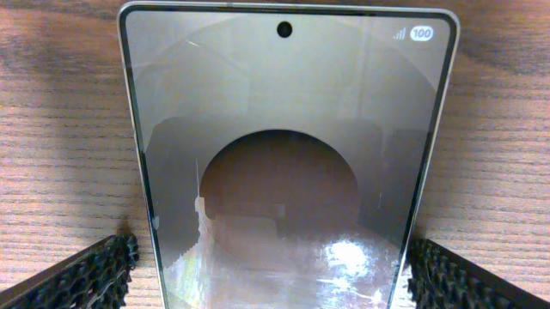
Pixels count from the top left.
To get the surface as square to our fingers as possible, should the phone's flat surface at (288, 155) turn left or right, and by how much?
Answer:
Turn it right by 1°
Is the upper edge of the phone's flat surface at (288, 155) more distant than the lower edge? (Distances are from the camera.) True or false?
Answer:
False
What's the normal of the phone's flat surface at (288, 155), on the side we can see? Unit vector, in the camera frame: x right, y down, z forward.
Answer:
x=-0.02, y=0.35, z=-0.94
